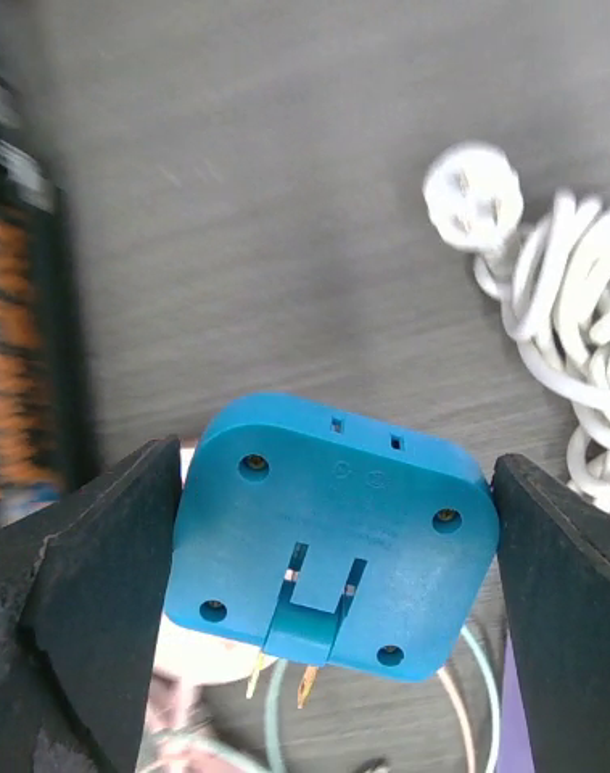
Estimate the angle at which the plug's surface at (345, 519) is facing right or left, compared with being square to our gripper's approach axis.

1° right

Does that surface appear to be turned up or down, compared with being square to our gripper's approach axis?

up

